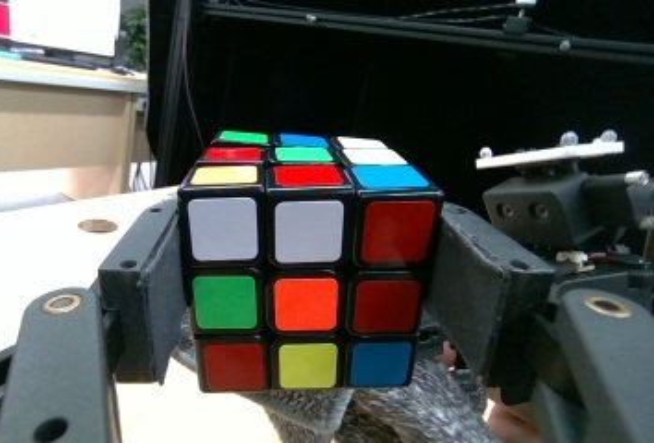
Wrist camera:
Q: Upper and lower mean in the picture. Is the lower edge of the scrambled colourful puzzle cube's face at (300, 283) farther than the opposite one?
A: Yes.
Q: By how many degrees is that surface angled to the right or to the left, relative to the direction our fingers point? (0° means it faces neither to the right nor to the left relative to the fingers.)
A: Left by 2°.
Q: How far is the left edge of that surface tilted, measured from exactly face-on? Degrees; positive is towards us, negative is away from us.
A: 3
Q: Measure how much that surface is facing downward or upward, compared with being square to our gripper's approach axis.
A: Down by 2°.
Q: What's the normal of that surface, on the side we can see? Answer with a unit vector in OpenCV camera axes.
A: [0.12, 0.33, -0.94]
